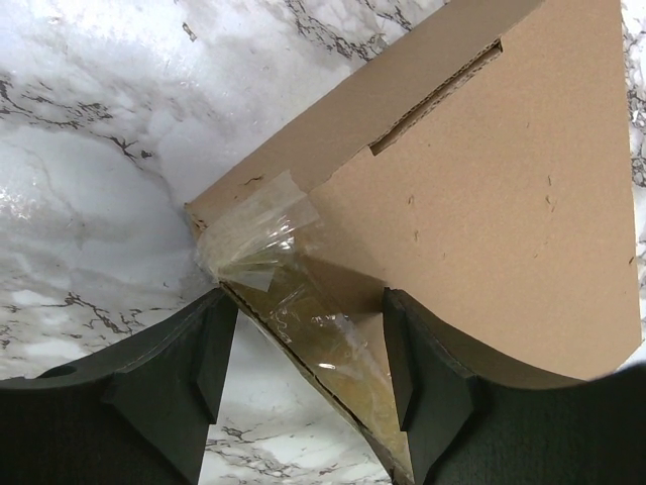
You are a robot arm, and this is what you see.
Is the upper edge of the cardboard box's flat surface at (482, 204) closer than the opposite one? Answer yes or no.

Yes.

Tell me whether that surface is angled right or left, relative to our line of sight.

Right.

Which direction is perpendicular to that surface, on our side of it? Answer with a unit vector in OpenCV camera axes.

[0.44, 0.33, -0.84]

